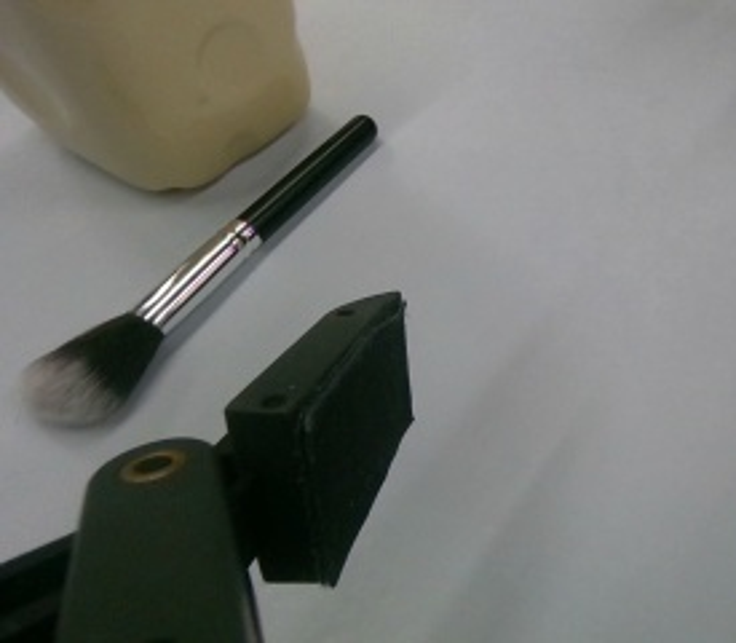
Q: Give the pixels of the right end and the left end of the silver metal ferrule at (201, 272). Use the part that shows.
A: (250, 226) and (149, 322)
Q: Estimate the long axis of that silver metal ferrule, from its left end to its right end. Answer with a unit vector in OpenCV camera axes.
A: (0.57, -0.75, 0.34)
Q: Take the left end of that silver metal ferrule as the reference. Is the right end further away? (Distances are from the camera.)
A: Yes
